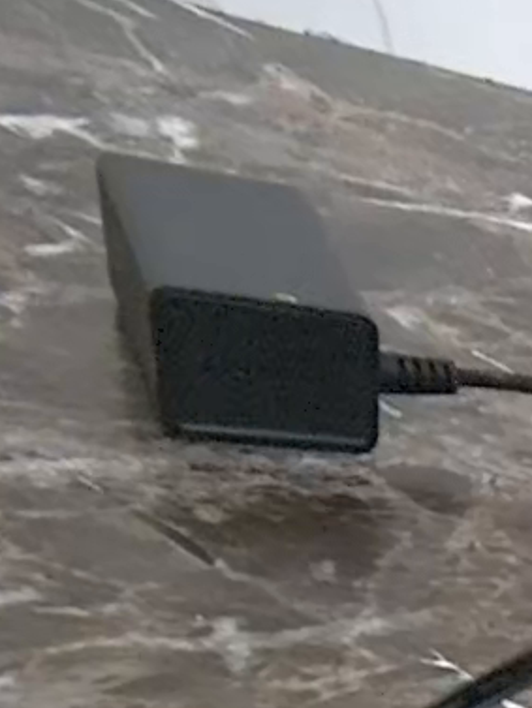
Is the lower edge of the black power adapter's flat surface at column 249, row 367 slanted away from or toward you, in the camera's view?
Away from me
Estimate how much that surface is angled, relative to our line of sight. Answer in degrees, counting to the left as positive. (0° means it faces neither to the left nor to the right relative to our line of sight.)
-6
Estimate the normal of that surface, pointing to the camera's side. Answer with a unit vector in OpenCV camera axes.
x=0.11, y=0.40, z=-0.91
